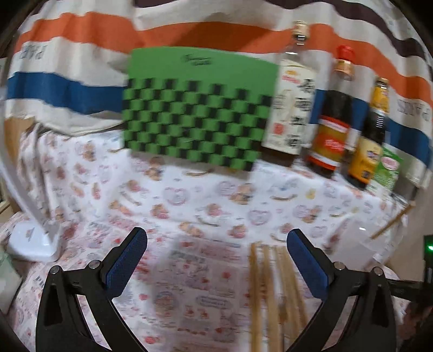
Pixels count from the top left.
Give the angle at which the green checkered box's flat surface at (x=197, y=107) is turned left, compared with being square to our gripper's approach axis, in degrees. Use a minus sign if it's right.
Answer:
4
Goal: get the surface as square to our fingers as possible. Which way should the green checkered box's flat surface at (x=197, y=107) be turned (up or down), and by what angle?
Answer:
Turn it up by 12°
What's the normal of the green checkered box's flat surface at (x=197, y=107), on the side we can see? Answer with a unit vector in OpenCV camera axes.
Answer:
x=-0.05, y=0.43, z=-0.90
